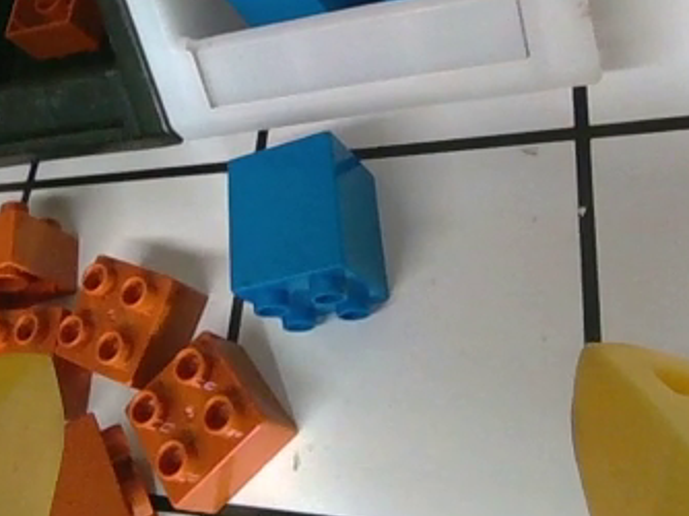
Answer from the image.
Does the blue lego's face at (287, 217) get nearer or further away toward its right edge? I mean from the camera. nearer
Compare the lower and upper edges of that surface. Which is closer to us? lower
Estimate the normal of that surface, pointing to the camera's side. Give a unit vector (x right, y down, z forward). x=-0.39, y=-0.30, z=-0.87
